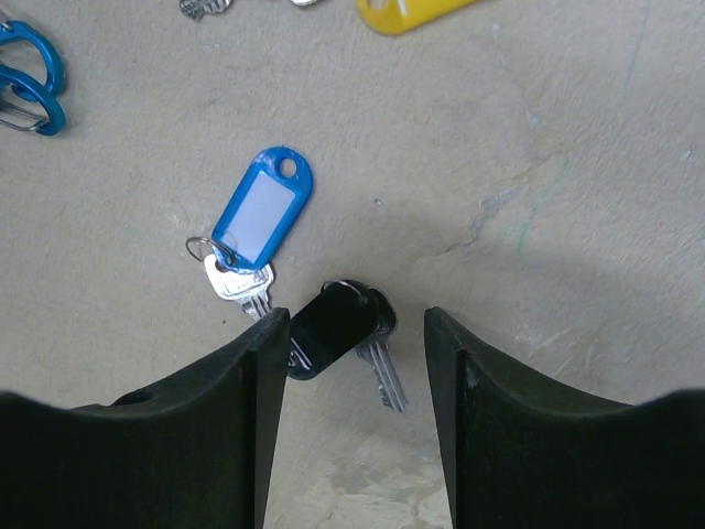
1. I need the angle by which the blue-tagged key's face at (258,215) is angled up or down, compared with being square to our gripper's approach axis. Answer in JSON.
{"direction": "up", "degrees": 34}
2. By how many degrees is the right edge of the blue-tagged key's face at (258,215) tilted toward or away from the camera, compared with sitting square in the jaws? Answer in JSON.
{"direction": "toward", "degrees": 8}
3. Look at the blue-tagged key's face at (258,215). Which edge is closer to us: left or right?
right
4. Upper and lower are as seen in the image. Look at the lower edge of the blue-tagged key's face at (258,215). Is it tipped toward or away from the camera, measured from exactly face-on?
away
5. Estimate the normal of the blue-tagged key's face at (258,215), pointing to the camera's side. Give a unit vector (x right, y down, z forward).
[-0.16, 0.29, -0.95]
